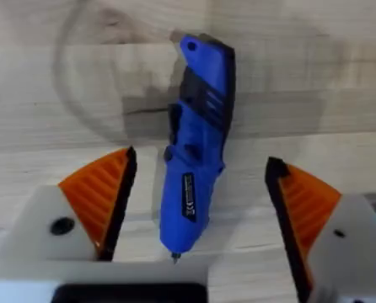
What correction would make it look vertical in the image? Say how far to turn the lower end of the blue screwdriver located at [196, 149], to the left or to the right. turn it right by 12°
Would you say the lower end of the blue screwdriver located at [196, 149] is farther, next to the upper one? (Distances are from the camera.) yes
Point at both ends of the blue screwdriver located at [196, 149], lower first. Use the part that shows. [173, 261] and [219, 37]
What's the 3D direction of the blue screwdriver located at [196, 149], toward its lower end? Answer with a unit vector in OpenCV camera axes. (-0.18, 0.92, 0.36)
